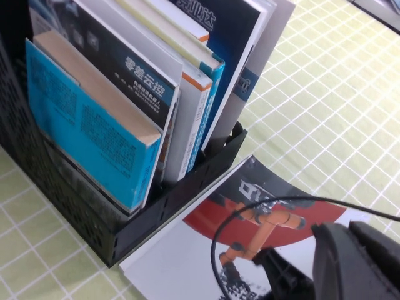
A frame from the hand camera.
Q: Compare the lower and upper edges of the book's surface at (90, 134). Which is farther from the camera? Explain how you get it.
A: Normal (right, down, forward): (-0.63, 0.44, -0.64)
Result: The lower edge
